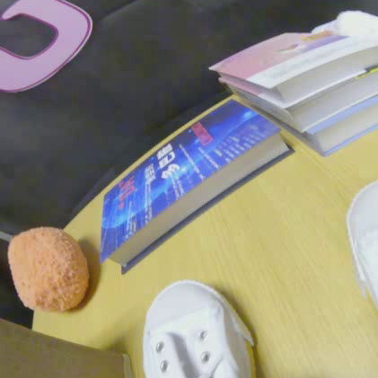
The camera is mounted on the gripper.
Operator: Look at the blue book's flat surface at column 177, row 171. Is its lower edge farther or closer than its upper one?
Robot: Closer
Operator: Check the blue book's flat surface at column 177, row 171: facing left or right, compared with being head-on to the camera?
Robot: Left
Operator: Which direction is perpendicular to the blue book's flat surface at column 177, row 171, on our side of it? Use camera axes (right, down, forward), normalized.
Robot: x=-0.62, y=-0.60, z=-0.50
